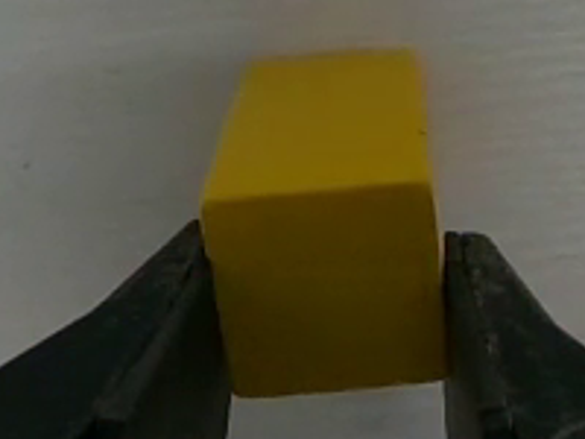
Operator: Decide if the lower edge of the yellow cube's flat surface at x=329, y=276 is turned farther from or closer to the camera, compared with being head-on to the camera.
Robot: farther
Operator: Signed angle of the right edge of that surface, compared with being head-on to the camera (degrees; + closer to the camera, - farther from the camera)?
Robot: 3
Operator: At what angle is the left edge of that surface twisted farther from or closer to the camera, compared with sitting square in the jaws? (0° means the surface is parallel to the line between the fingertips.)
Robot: 0°
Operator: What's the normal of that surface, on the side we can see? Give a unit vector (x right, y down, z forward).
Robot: x=-0.08, y=0.44, z=-0.90
